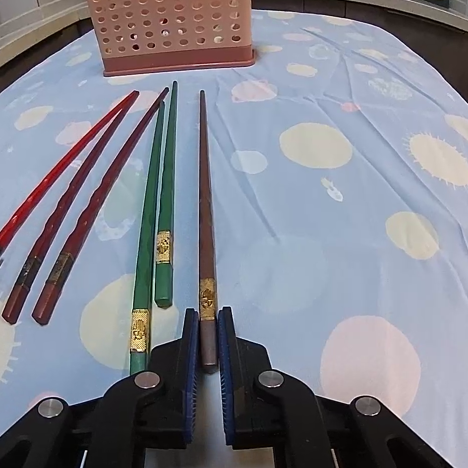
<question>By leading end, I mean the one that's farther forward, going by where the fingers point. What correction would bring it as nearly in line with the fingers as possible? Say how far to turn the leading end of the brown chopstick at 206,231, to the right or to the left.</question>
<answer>Turn it 2 degrees right.</answer>
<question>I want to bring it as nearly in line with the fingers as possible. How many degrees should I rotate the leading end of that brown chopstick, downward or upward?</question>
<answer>Turn it 36 degrees down.</answer>
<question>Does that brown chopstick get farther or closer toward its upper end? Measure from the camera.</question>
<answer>Farther.</answer>
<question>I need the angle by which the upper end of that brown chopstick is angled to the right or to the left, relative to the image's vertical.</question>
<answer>2 degrees left.</answer>
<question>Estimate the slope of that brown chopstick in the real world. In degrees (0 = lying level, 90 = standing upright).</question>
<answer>1 degree.</answer>
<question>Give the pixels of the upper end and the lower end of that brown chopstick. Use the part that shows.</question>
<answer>202,90 and 210,372</answer>
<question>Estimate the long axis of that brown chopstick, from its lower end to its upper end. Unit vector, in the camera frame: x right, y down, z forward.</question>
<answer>(-0.08, -0.76, 0.65)</answer>
